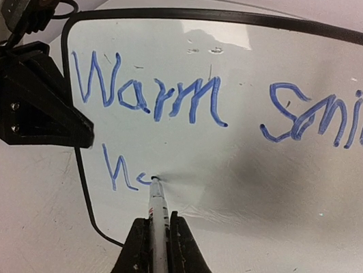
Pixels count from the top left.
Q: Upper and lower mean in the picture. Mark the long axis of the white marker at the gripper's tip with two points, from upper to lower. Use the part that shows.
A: (157, 176) and (160, 272)
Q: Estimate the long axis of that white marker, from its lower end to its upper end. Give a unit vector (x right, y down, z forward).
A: (-0.12, -0.26, 0.96)
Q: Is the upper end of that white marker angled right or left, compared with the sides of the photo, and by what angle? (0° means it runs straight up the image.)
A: 2° left
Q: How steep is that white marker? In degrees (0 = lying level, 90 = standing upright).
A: 39°
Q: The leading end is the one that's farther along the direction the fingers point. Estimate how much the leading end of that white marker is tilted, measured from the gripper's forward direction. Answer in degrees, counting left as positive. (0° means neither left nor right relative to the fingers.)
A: 1
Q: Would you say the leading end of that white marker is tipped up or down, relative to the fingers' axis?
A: down
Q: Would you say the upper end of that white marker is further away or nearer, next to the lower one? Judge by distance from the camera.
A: further away
